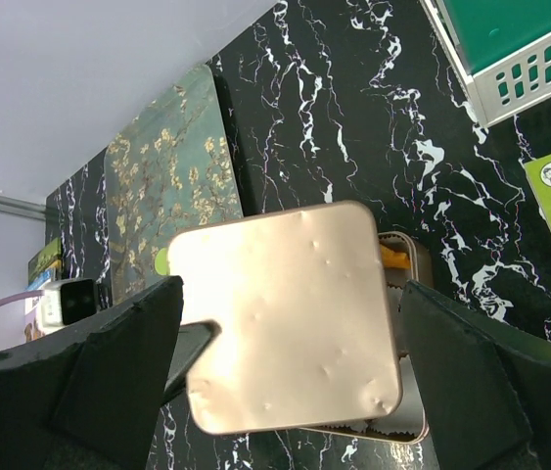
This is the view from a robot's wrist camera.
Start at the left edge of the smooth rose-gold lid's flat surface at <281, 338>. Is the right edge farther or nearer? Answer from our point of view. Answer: nearer
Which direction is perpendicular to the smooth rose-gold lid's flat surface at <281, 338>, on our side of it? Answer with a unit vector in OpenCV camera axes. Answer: [-0.27, -0.01, -0.96]
